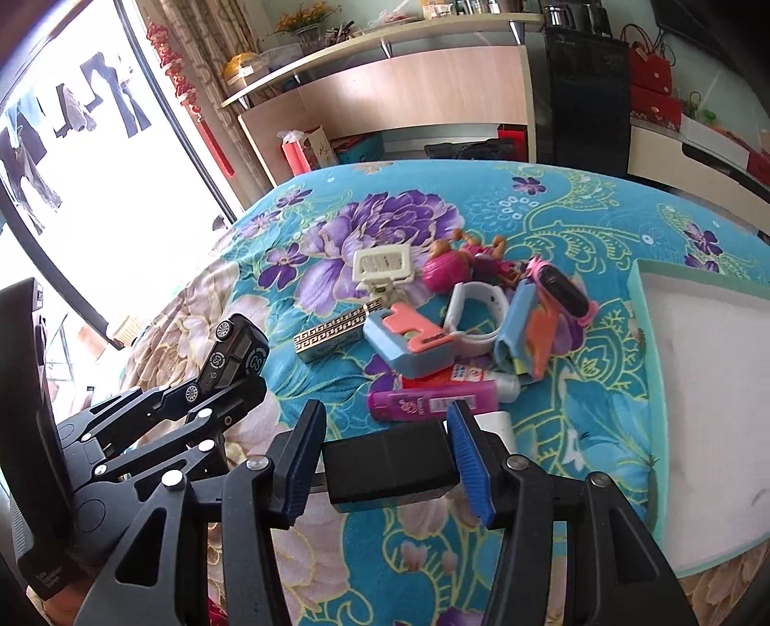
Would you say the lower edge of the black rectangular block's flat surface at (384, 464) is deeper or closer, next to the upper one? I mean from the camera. Closer
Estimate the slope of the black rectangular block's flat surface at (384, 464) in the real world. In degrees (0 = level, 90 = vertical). 7°
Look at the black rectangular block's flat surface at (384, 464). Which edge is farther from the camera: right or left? Left
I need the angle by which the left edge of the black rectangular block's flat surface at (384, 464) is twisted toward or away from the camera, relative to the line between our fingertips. 9° away
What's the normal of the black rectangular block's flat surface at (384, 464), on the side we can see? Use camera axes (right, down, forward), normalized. (-0.15, -0.69, -0.70)
